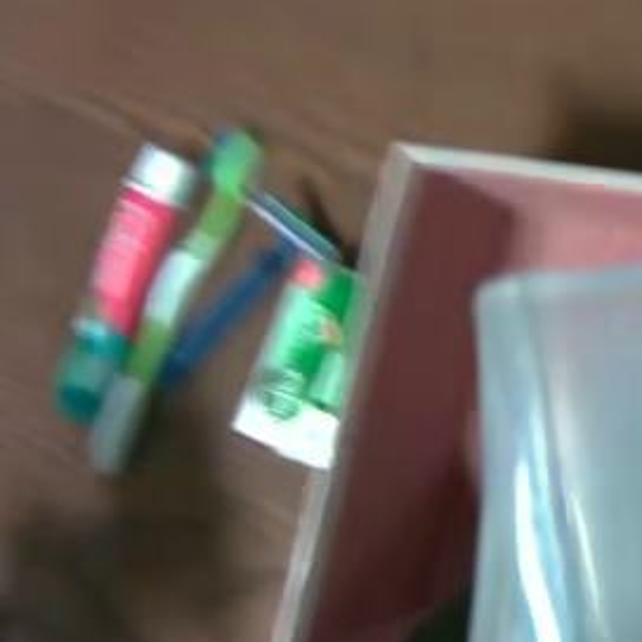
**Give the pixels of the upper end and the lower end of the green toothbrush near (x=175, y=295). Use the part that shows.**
(x=253, y=136) and (x=89, y=470)

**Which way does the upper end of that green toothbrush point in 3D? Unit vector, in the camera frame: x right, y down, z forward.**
(0.38, -0.92, -0.13)

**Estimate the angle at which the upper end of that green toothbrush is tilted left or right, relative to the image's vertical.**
26 degrees right

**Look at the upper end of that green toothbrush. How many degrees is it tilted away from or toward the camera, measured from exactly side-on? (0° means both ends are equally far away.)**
9 degrees toward

